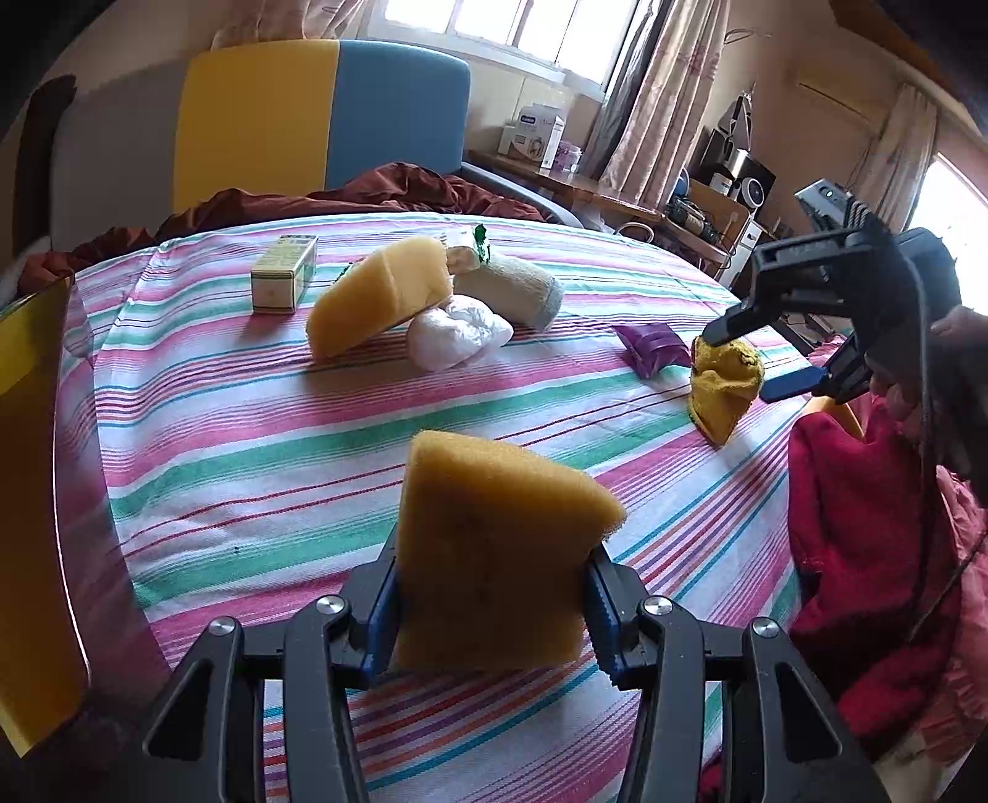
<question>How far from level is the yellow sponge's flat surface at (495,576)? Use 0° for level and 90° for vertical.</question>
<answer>54°</answer>
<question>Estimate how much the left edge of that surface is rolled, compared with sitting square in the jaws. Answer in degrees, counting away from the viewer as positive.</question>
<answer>-6</answer>
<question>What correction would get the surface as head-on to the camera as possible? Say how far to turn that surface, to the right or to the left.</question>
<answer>Turn it 9° to the left</answer>
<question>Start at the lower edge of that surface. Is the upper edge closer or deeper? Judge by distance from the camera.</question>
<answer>Closer</answer>
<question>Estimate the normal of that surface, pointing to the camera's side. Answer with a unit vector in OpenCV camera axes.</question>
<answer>x=0.13, y=0.09, z=-0.99</answer>
